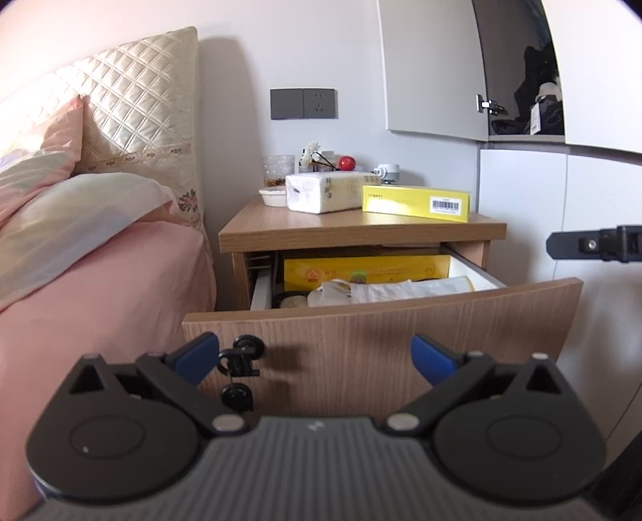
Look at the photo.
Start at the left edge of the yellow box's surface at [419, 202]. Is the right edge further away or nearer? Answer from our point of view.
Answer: nearer
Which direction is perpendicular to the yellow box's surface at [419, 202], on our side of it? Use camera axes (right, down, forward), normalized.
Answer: (-0.54, 0.27, -0.80)
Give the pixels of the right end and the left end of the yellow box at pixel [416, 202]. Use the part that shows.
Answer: [469, 210] and [362, 196]
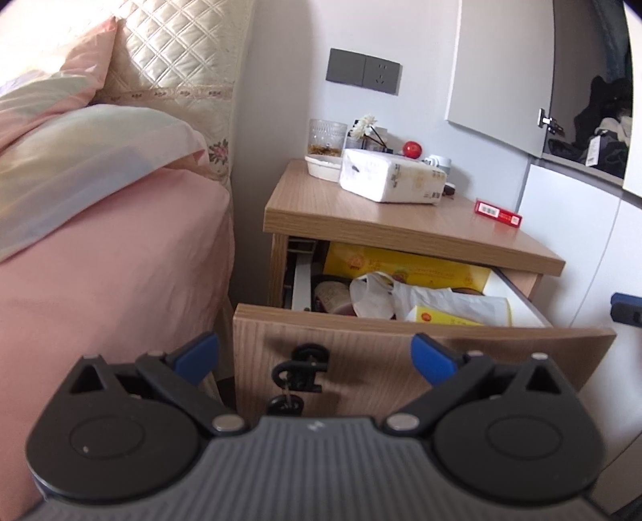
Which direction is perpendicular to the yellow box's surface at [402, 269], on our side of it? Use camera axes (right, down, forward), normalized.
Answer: (0.15, 0.37, -0.92)
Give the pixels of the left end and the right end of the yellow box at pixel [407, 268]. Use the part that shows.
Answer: [325, 255] and [488, 281]
